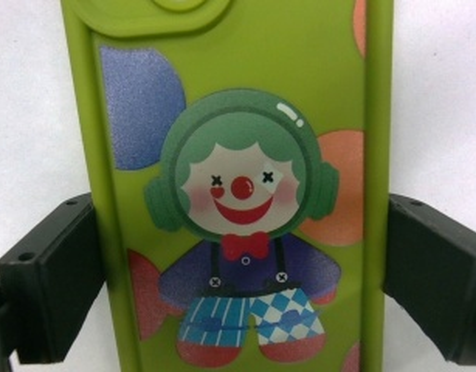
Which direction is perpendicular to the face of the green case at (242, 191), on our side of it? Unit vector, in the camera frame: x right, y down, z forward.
x=0.09, y=0.20, z=-0.98
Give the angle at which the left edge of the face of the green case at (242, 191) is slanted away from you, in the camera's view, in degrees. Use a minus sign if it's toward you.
-6
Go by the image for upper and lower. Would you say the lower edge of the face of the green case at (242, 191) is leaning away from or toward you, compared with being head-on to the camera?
Away from me
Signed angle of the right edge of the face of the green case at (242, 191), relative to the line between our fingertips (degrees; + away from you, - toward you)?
0
